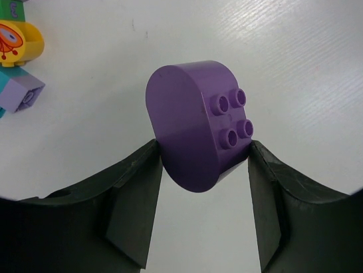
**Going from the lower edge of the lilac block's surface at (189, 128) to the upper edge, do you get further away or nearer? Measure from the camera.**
Nearer

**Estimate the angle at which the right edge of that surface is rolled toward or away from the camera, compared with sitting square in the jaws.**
Toward by 34 deg

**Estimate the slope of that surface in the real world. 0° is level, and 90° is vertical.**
38 deg

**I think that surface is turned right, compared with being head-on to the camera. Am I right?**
No

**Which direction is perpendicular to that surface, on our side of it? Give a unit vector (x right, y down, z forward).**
(-0.66, 0.31, -0.68)

